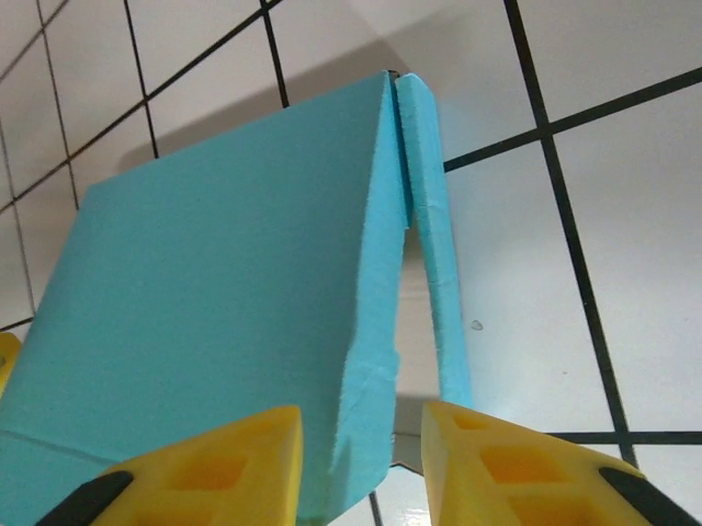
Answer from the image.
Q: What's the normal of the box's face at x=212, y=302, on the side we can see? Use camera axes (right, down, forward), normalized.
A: x=-0.54, y=-0.37, z=-0.76
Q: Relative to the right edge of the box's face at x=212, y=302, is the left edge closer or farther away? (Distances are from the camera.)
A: Farther away
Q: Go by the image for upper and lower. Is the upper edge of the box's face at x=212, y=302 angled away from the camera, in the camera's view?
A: Yes
